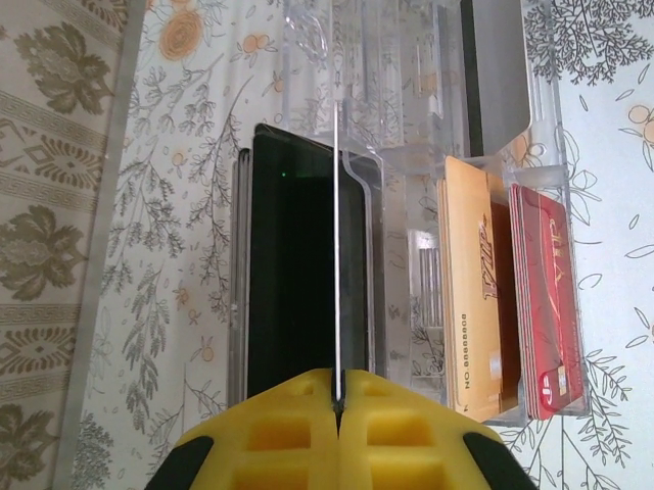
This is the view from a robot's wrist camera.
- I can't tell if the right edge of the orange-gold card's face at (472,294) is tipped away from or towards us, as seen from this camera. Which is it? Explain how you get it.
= Normal (right, down, forward): x=0.63, y=-0.11, z=-0.77
Result: away
